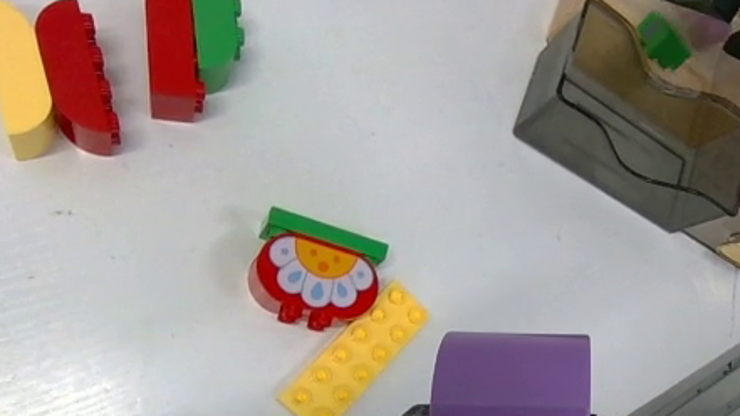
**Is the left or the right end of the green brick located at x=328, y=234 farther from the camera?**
right

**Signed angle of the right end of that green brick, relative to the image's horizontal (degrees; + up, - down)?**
-17

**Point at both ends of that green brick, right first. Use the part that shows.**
x=387, y=252 and x=265, y=214

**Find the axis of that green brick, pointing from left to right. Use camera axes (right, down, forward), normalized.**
x=0.93, y=0.30, z=0.20

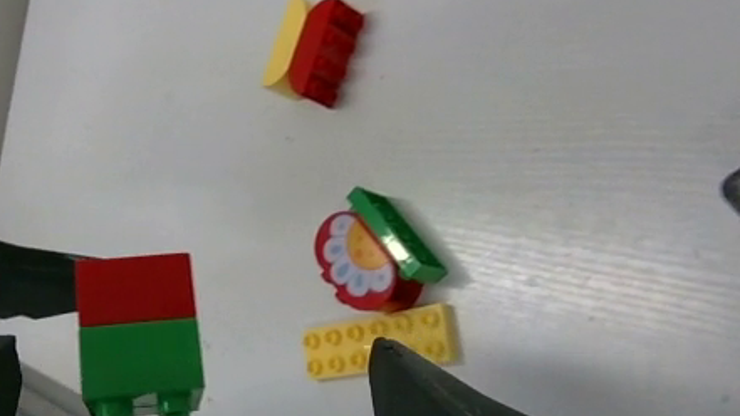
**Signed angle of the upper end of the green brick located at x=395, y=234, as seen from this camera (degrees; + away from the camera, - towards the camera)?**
24

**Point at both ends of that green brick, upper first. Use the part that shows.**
x=356, y=187 and x=435, y=283

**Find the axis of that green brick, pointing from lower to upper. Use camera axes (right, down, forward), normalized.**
x=-0.56, y=-0.69, z=0.45

